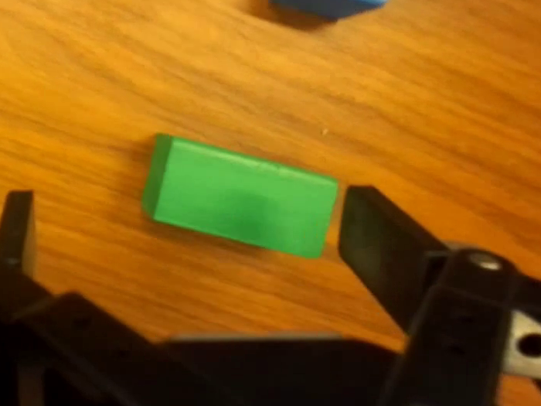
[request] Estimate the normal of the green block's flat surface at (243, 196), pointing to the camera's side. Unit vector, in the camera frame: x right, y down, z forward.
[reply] [0.31, 0.21, -0.93]
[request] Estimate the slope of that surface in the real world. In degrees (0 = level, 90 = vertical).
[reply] 4°
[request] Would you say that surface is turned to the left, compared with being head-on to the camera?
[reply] No
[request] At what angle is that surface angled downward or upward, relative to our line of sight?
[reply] 12° downward
